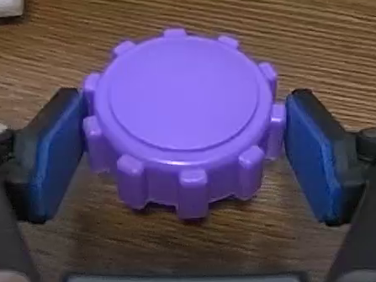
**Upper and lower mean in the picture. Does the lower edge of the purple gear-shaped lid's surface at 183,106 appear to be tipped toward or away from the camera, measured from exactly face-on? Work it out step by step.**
Normal (right, down, forward): (0.03, -0.54, -0.84)
Result: Toward the camera.

